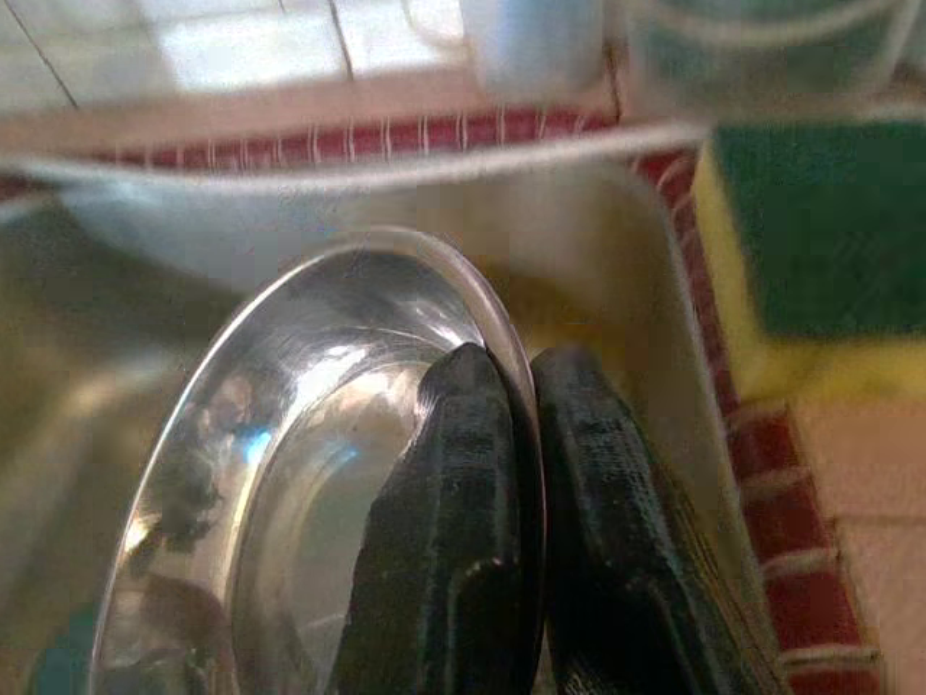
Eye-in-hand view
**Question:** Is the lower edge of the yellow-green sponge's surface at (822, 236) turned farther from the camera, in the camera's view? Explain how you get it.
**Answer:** Normal (right, down, forward): x=-0.15, y=-0.63, z=-0.76
Result: no

